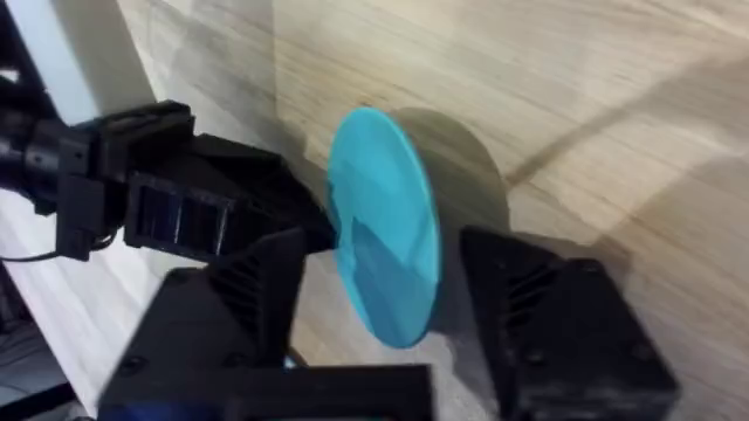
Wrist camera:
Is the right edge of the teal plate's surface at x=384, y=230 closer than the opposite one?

Yes.

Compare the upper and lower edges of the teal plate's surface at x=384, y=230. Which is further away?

Lower.

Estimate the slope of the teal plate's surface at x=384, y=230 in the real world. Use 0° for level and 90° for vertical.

28 degrees.

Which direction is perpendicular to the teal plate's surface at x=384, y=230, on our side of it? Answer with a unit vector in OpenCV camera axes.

(-0.90, 0.12, -0.42)

